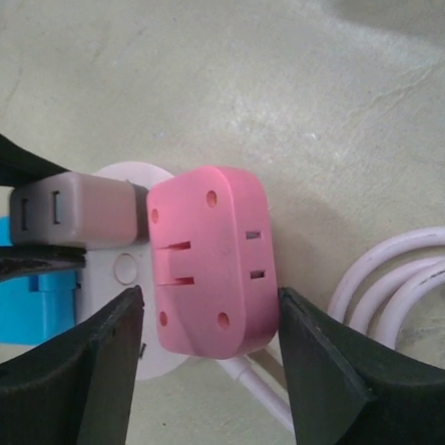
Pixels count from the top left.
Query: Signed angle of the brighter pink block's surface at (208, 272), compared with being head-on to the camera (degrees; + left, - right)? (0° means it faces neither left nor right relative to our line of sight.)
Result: 47
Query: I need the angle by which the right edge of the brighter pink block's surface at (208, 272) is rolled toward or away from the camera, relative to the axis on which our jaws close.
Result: toward by 46 degrees
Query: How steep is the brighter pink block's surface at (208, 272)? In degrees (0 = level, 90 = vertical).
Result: 16 degrees
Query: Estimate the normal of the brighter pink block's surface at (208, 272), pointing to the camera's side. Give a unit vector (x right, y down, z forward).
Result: x=-0.71, y=0.00, z=-0.71
